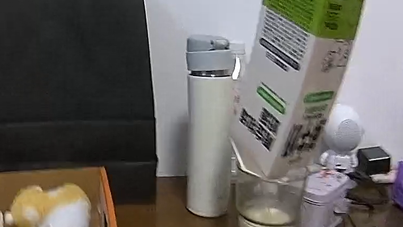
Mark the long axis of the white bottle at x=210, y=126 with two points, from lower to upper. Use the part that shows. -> x=204, y=216 and x=209, y=35
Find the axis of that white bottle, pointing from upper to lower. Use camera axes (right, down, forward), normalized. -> [-0.03, 0.98, 0.20]
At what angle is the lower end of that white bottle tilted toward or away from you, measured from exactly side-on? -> 14° away
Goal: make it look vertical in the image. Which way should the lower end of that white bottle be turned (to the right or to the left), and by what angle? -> Turn it 2° right
